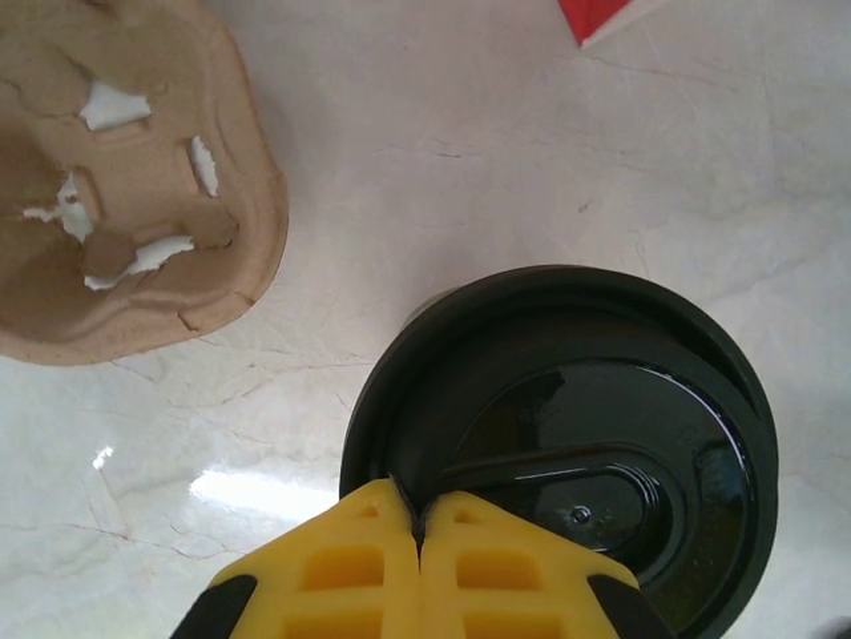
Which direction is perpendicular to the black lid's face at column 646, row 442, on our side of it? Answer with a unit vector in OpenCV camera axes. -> [0.08, 0.26, -0.96]
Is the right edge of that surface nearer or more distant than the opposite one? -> More distant
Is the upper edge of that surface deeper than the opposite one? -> No
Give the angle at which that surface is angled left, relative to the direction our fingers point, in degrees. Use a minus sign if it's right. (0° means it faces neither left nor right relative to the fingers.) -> -4
